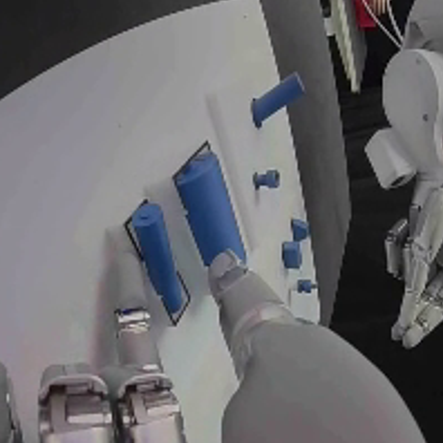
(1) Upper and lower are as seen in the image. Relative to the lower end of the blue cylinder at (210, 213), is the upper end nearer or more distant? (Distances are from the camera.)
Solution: nearer
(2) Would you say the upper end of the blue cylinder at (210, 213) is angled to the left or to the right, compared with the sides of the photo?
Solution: left
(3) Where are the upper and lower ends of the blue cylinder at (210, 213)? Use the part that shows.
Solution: (192, 157) and (227, 268)
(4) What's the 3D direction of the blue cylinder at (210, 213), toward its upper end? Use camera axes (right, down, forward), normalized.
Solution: x=-0.32, y=-0.86, z=-0.39
